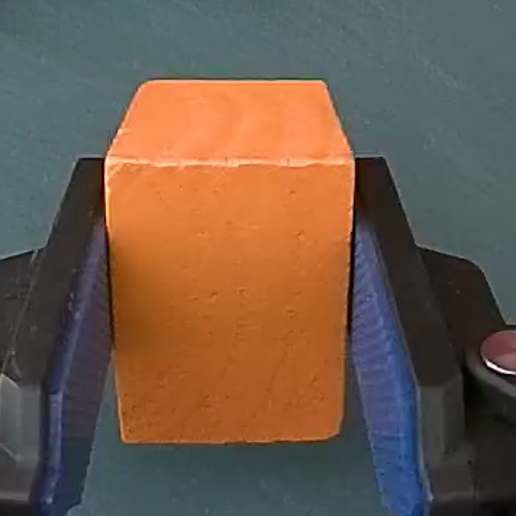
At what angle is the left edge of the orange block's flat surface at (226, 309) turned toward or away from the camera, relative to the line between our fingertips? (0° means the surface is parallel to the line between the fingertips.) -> Away from the camera by 1°.
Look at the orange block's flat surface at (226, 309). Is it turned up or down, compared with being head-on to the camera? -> Down.
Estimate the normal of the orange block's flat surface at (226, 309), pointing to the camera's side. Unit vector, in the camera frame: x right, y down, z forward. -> [0.01, 0.43, -0.90]
